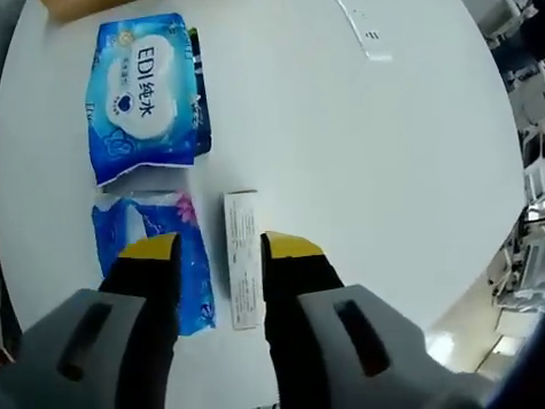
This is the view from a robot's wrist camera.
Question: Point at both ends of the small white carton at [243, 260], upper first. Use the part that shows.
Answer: [239, 191] and [246, 328]

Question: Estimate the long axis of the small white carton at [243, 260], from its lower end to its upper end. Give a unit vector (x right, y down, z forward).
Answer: [-0.08, -1.00, -0.05]

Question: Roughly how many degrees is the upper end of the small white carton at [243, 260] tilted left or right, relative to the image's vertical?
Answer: 3 degrees left.

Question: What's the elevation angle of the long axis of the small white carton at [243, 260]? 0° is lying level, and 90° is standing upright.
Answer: 0 degrees.

